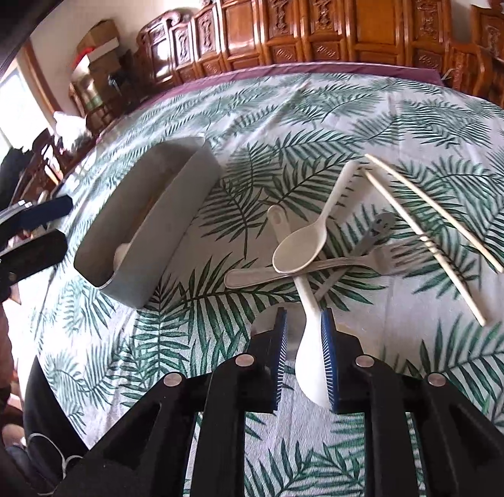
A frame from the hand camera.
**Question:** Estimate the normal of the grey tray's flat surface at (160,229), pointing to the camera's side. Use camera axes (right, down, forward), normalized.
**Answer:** (0.87, 0.19, -0.45)

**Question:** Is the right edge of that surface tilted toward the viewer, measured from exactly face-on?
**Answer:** No

